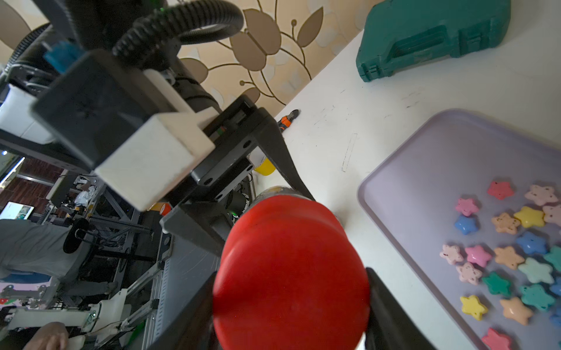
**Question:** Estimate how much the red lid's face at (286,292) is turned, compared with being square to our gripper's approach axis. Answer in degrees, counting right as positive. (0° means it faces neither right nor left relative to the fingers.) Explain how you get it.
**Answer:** Normal (right, down, forward): [0.06, 0.02, -1.00]
Fingers: [0.03, -0.46, 0.89]
Result: 5

